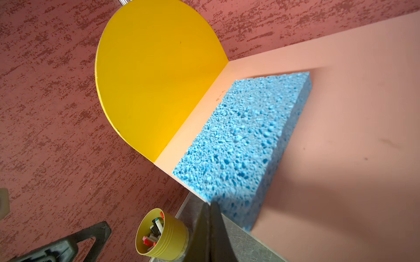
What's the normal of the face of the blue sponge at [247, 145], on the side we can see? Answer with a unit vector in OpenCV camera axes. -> x=-0.52, y=-0.57, z=-0.63
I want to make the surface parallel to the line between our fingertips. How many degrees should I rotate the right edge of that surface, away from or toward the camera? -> Turn it 33 degrees away from the camera
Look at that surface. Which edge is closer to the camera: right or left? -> The right edge
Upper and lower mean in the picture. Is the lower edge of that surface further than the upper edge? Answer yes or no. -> No
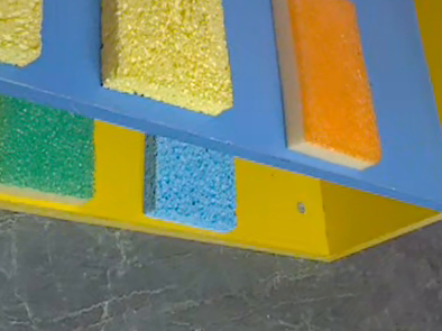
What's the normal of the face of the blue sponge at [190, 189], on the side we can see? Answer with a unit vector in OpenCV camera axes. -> x=0.64, y=-0.29, z=-0.71
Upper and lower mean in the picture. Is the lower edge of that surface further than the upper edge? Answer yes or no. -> No
